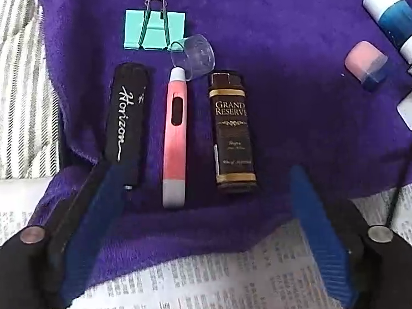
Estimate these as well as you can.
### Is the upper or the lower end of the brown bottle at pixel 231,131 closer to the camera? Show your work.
Ends: upper 223,70; lower 237,193
Axis, lower to upper (right, down, forward): x=-0.07, y=-0.93, z=0.35
Result: The lower end

